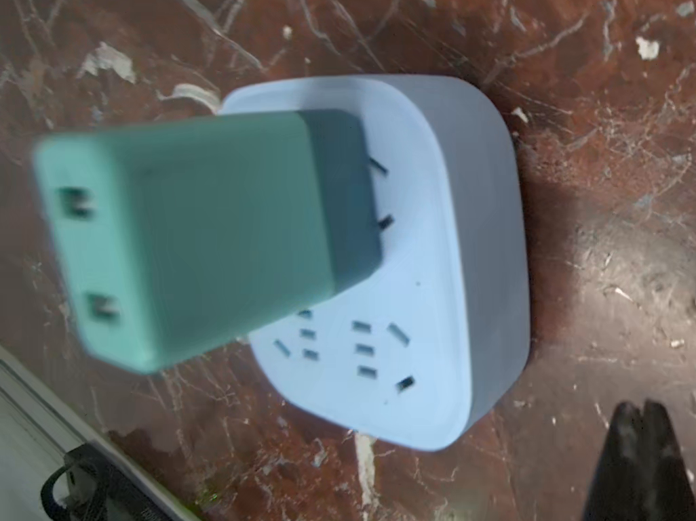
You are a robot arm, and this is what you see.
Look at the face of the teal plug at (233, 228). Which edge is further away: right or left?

right

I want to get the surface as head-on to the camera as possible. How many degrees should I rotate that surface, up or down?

turn it up by 5°

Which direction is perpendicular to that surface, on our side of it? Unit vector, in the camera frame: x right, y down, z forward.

(0.58, 0.11, -0.81)

